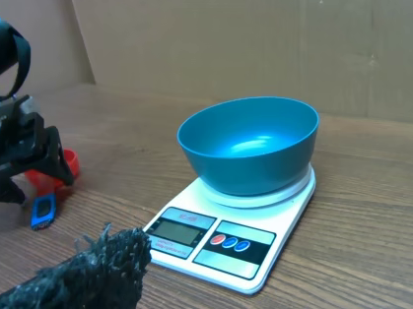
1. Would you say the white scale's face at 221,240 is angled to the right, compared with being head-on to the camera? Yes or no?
No
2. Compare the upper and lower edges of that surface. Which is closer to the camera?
Lower
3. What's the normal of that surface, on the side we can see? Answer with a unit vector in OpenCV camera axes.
(-0.23, -0.81, -0.53)
